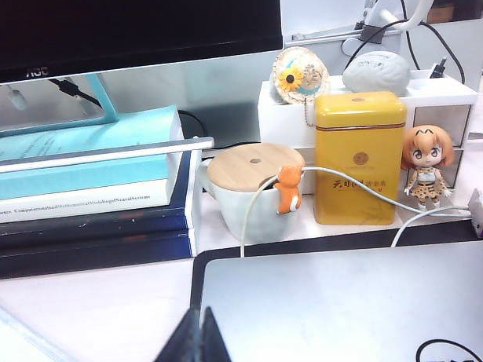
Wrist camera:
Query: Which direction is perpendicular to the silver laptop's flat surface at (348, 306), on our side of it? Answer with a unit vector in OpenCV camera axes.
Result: x=-0.09, y=-0.87, z=-0.49
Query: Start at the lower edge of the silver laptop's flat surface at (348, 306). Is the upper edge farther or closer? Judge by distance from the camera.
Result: Farther.
